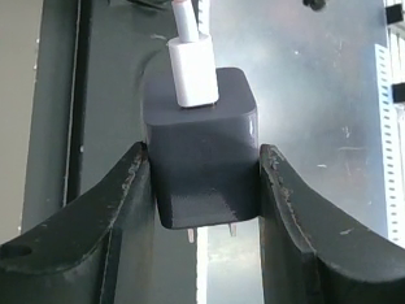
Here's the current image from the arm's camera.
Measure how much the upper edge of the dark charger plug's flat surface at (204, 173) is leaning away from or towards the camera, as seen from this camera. 38° towards
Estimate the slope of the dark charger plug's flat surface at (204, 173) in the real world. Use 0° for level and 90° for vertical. 55°
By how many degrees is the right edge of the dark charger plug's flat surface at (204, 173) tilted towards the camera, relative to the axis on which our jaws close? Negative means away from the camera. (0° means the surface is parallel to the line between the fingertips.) -6
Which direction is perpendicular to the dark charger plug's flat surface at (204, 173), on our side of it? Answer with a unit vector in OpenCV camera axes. (0.08, 0.58, -0.81)
